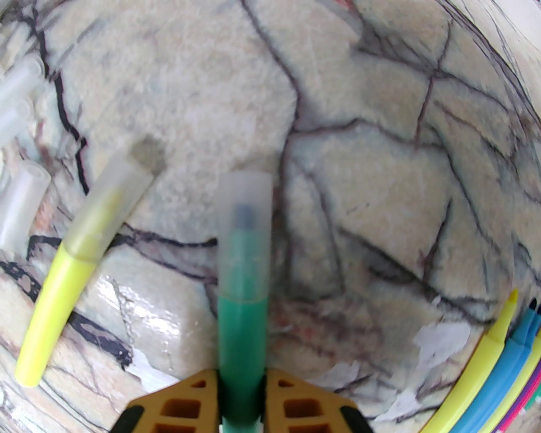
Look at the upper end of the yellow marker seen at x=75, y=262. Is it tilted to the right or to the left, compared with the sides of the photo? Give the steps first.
Ends: upper x=151, y=142; lower x=24, y=387
Result: Right
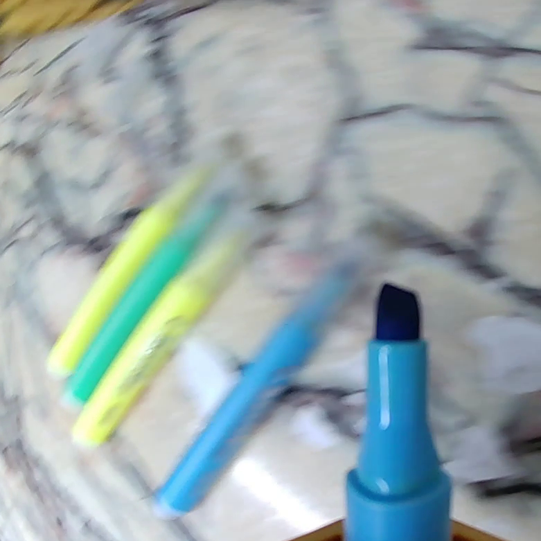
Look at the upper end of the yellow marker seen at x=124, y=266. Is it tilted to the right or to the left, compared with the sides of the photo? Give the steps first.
Ends: upper x=207, y=163; lower x=53, y=374
Result: Right
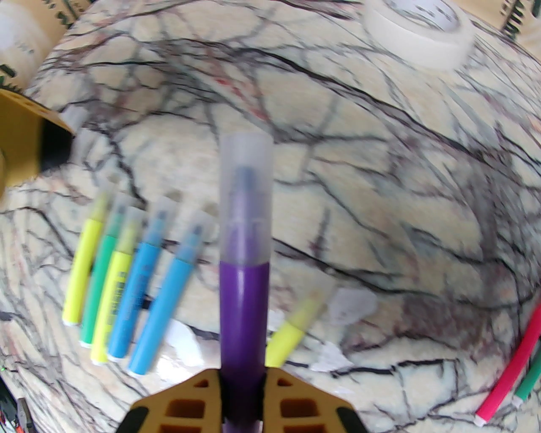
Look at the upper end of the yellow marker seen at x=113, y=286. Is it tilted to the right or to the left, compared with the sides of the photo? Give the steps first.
Ends: upper x=138, y=208; lower x=95, y=364
Result: Right
